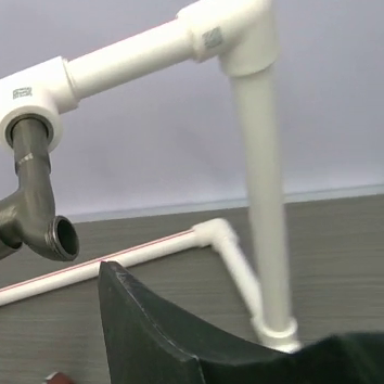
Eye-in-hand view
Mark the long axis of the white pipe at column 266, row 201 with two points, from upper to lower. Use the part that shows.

column 253, row 71 and column 278, row 331

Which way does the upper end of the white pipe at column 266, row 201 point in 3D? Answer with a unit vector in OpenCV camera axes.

(-0.17, -0.72, -0.67)

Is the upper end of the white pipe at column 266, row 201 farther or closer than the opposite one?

closer

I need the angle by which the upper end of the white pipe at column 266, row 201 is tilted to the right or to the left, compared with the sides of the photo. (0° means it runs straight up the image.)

5° to the left

